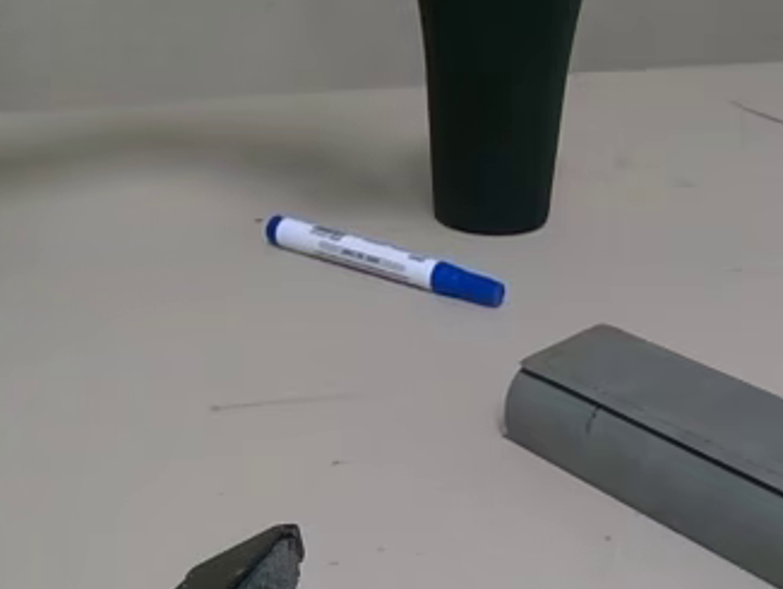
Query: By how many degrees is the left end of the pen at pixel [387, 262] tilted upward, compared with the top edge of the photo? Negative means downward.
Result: 16
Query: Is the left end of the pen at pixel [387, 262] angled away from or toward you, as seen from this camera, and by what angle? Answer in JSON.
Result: {"direction": "away", "degrees": 33}
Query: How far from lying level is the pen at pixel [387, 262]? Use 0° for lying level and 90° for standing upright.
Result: 1°
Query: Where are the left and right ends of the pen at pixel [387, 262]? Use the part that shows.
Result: [266, 228] and [504, 295]
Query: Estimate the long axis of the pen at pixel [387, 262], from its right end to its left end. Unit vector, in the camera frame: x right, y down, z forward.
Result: (-0.82, -0.23, 0.53)
